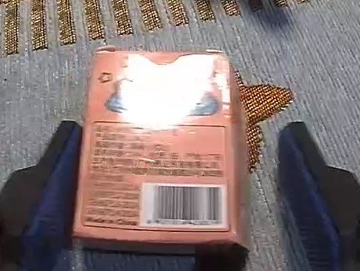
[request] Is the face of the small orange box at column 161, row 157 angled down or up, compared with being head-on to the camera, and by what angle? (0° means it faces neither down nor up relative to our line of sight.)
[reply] Up by 19°
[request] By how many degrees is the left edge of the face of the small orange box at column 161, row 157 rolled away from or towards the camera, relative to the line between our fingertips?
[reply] Towards the camera by 1°
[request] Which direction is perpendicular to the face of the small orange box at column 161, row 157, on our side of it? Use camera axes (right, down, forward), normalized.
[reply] x=0.03, y=-0.37, z=-0.93
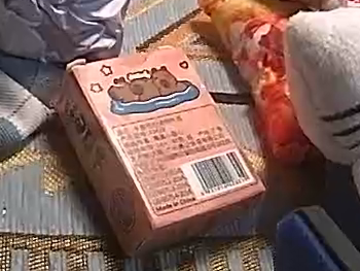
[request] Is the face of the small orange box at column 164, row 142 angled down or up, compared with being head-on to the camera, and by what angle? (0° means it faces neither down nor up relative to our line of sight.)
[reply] Up by 36°
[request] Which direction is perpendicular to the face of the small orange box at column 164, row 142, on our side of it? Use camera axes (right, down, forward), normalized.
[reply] x=0.37, y=-0.56, z=-0.74
